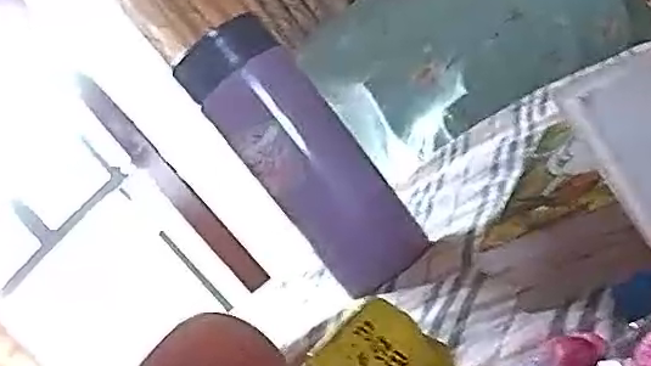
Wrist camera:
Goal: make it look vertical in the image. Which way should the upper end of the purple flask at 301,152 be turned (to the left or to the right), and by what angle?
turn it right by 38 degrees
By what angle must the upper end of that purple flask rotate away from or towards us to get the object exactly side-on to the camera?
turn it towards us by 4 degrees
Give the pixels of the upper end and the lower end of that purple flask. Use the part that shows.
207,33 and 394,276
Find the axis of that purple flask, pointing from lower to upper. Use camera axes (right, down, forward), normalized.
(-0.59, -0.81, 0.01)
